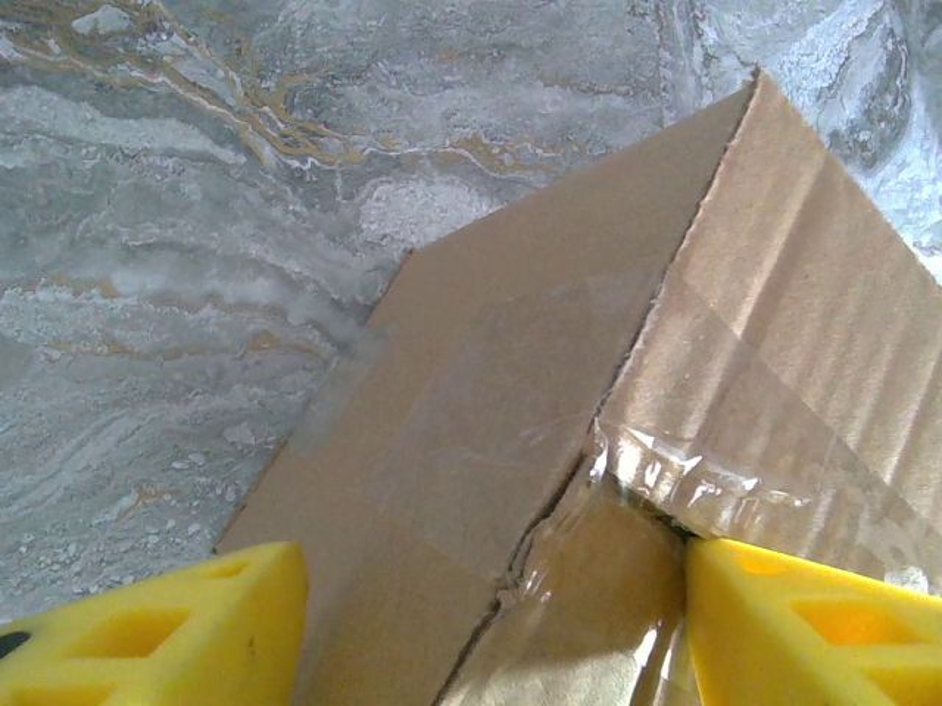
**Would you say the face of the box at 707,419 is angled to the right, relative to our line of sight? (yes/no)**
Yes.

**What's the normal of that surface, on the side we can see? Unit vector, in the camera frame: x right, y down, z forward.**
(0.42, 0.01, -0.91)

